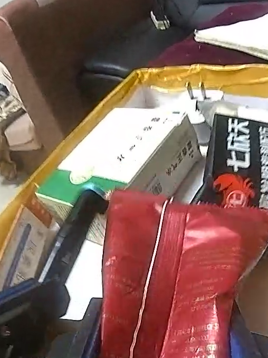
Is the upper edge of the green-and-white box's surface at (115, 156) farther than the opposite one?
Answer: yes
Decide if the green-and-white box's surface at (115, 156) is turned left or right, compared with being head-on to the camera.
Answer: left
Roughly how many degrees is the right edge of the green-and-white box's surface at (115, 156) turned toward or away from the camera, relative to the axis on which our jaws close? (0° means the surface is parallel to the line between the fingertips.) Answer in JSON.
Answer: {"direction": "toward", "degrees": 16}
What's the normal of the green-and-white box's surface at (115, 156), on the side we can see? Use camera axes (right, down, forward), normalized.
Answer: x=-0.33, y=-0.71, z=-0.62
